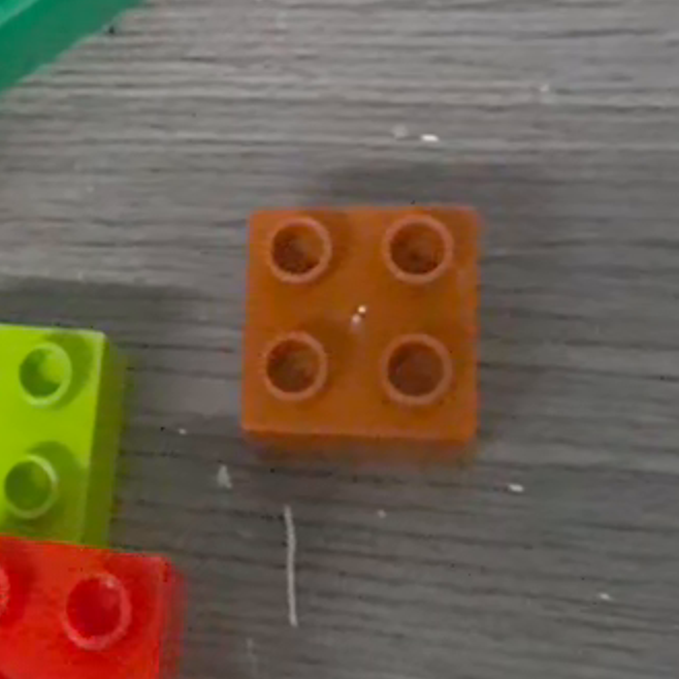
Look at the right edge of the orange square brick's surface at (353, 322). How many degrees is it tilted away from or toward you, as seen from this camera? toward me by 5 degrees
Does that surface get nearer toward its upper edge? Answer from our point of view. no
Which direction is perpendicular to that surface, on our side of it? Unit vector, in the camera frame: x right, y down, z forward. (-0.10, -0.25, -0.96)
